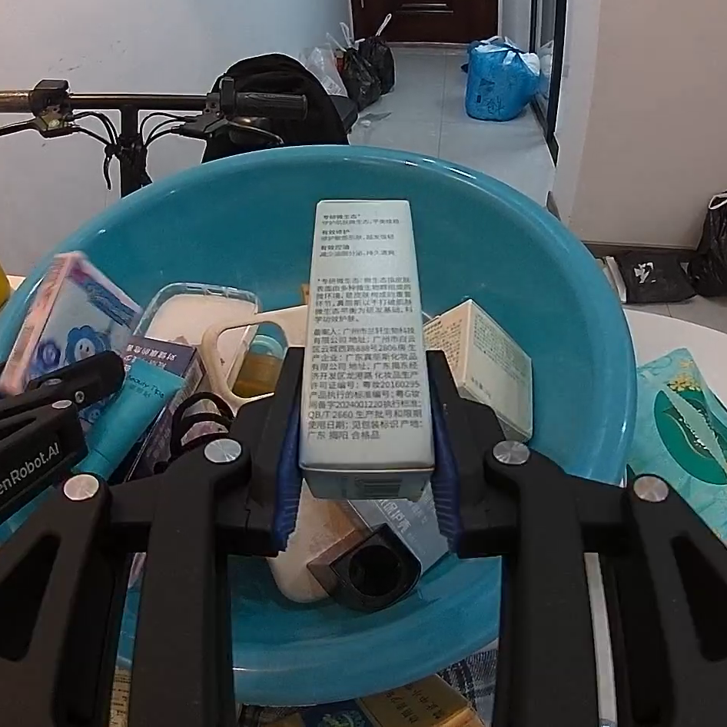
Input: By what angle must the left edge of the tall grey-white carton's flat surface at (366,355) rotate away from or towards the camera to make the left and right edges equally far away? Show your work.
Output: Normal (right, down, forward): x=-0.02, y=-0.49, z=-0.87
Result: Turn it 1° towards the camera.
